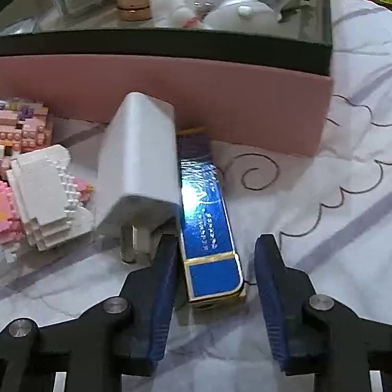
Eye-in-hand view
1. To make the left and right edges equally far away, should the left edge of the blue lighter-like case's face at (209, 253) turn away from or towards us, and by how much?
turn it towards us by 1 degree
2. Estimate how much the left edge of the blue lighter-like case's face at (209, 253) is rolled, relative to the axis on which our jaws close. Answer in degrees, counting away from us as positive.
0
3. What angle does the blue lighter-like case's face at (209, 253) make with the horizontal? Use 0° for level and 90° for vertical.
4 degrees
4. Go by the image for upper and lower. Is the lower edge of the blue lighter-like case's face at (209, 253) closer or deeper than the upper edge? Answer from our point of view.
closer
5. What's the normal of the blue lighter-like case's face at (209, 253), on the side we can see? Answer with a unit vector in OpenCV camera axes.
[-0.04, -0.53, -0.85]
